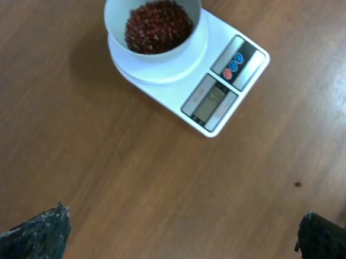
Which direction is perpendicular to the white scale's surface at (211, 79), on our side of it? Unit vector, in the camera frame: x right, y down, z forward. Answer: [0.00, -0.11, -0.99]
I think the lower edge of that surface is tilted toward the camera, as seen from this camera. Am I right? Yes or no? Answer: Yes.
